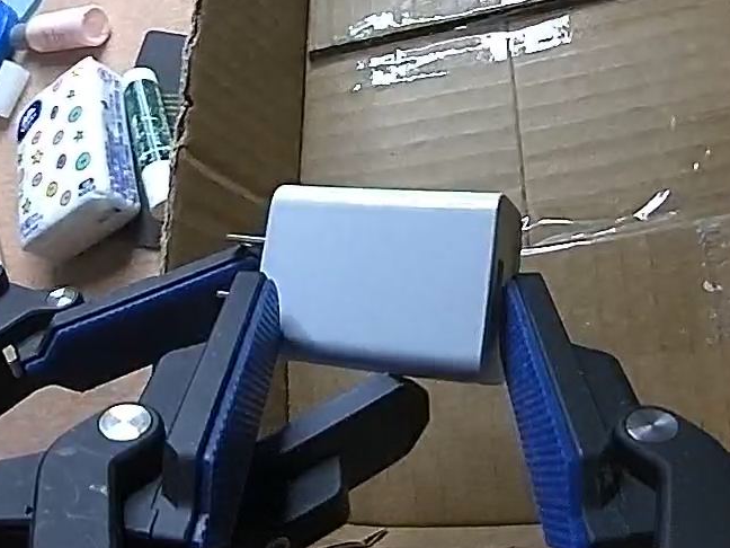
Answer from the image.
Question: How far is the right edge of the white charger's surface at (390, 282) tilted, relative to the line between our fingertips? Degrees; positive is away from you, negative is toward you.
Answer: -21

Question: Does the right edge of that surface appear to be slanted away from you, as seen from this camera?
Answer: No.

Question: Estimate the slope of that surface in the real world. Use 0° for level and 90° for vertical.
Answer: 5°.

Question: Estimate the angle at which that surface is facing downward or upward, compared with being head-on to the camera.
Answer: Upward by 9°.

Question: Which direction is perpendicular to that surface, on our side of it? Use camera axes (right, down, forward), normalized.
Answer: (-0.37, -0.15, -0.91)

